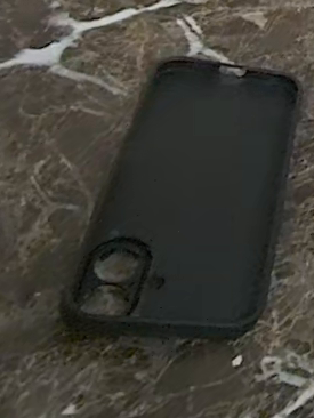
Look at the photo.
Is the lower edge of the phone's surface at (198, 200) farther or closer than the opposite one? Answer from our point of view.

closer

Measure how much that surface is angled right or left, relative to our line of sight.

right by 10°

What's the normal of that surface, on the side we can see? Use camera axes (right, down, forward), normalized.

(0.11, -0.63, -0.77)

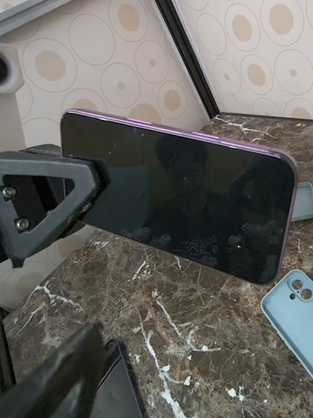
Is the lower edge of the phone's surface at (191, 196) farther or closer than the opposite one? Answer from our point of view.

farther

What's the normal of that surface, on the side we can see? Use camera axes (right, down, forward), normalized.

(-0.55, 0.36, -0.75)

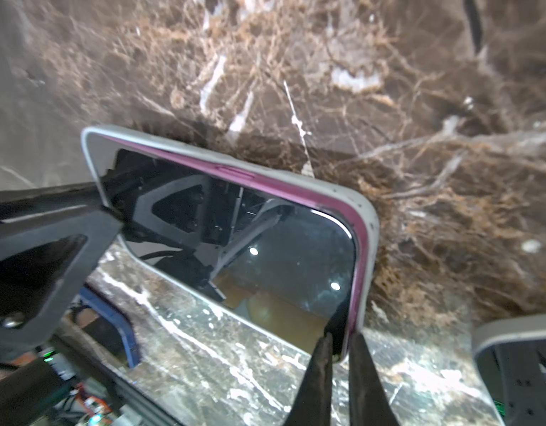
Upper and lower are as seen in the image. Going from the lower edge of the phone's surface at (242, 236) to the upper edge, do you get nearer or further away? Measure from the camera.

nearer

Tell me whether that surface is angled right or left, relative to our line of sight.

left

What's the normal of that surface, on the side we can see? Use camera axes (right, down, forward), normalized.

(-0.60, 0.38, -0.71)

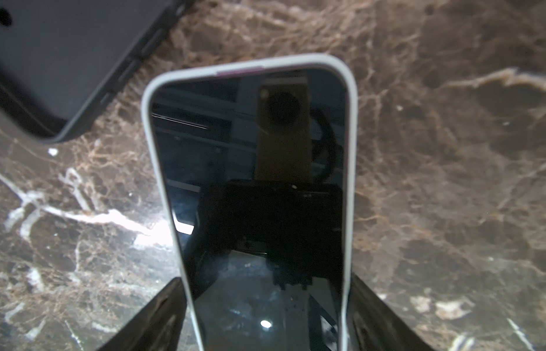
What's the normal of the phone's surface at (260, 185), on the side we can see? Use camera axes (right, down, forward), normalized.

(-0.05, 0.20, -0.98)

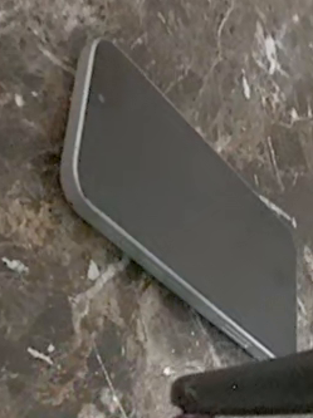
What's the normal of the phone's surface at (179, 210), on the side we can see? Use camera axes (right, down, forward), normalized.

(0.79, -0.28, -0.54)

